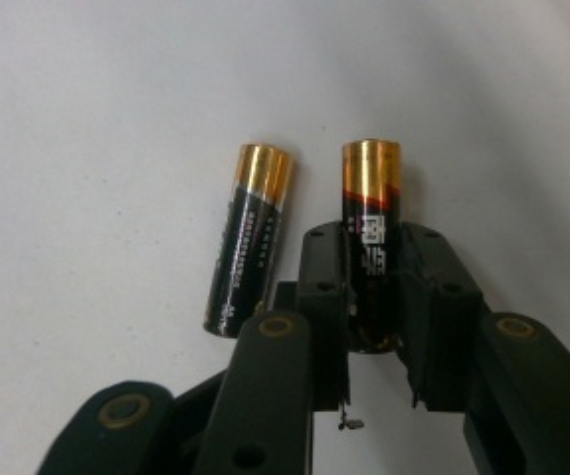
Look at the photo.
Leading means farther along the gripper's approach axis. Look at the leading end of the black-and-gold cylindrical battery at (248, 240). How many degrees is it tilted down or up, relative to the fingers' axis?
70° up

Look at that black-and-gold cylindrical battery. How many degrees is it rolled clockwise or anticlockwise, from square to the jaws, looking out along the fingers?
13° clockwise

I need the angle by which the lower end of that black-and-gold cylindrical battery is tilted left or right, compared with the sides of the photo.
12° left

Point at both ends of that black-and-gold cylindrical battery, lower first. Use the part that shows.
(227, 337) and (269, 145)

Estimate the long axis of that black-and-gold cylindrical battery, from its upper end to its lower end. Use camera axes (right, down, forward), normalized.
[-0.21, 0.98, -0.01]

